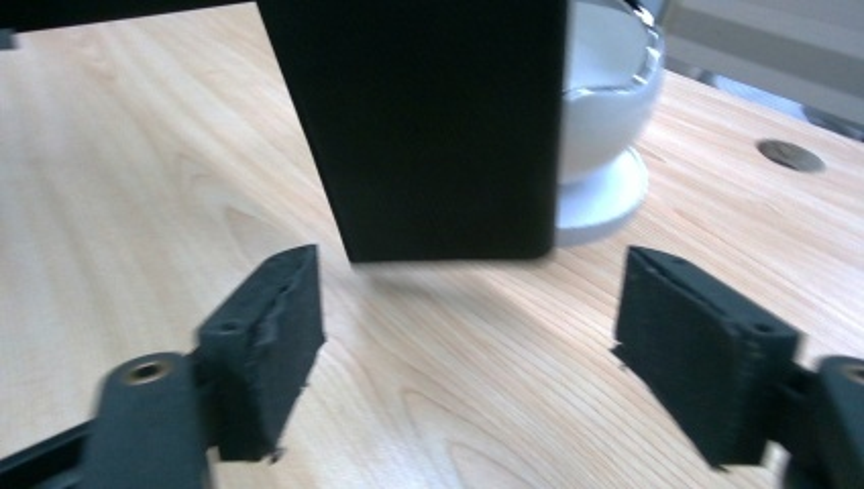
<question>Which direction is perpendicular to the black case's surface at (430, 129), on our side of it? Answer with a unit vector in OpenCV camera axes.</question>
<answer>[-0.08, 0.64, -0.76]</answer>
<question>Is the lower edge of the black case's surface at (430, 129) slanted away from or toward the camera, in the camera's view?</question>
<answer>away from the camera</answer>
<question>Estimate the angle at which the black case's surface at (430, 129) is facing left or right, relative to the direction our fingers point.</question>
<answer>left by 5°</answer>
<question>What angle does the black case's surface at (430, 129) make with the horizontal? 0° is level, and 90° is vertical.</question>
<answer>87°</answer>
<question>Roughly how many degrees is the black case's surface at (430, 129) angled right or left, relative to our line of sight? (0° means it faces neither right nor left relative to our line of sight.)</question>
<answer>left by 5°</answer>
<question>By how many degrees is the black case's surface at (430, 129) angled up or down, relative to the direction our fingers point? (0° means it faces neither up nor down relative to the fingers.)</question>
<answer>down by 22°</answer>
